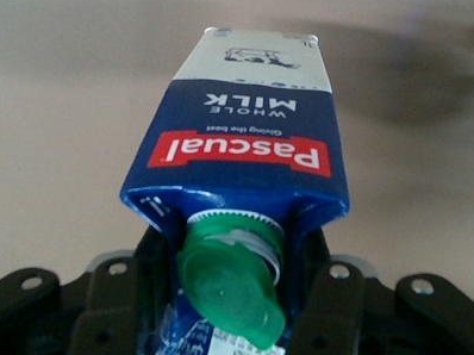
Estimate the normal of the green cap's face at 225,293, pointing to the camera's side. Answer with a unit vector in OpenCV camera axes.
x=-0.34, y=0.33, z=-0.88
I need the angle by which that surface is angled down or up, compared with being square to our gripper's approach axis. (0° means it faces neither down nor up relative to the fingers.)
2 deg down
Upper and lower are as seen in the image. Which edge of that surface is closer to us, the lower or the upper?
upper
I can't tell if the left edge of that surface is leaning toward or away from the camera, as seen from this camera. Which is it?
away
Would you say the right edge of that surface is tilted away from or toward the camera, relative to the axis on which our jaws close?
toward
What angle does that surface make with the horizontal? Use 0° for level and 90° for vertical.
21 deg
